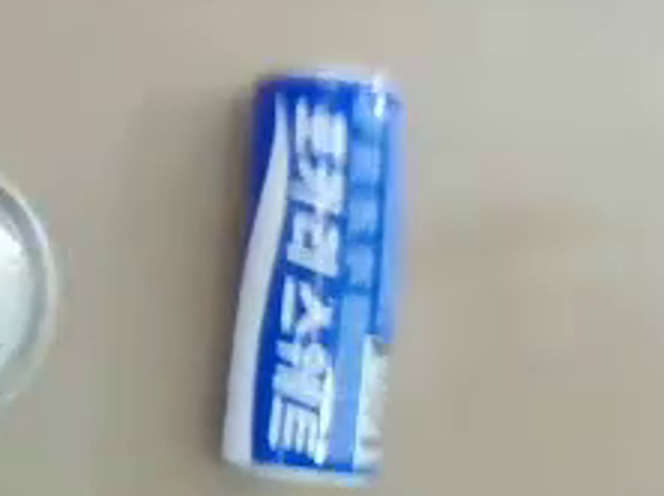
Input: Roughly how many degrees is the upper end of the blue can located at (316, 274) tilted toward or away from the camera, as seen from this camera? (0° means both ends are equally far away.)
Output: 7 deg away.
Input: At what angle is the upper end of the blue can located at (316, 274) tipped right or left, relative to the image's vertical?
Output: 4 deg right.
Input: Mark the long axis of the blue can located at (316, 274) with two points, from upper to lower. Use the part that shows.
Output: (327, 69) and (295, 479)
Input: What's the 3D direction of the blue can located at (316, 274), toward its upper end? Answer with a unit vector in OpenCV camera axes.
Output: [0.09, -0.99, 0.14]
